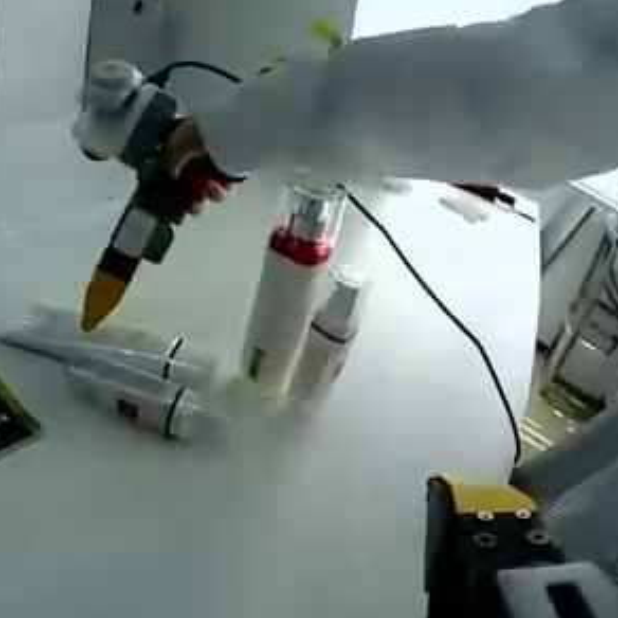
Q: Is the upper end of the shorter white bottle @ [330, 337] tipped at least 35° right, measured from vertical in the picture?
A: No
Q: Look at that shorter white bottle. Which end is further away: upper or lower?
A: Lower
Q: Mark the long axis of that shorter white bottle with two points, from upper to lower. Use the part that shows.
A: [355, 269] and [302, 404]
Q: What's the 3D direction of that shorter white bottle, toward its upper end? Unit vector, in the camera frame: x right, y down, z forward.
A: x=0.29, y=-0.85, z=-0.45
